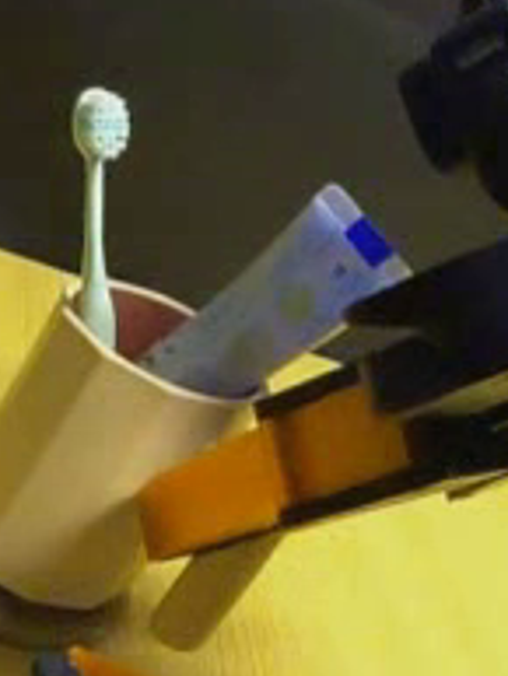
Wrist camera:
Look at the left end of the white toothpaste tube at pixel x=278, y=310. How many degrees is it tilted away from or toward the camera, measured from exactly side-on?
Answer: 16 degrees away
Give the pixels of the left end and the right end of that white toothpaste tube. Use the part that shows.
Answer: x=176, y=396 and x=377, y=221
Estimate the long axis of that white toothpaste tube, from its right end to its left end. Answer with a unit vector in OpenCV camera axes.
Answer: (-0.69, 0.65, 0.30)
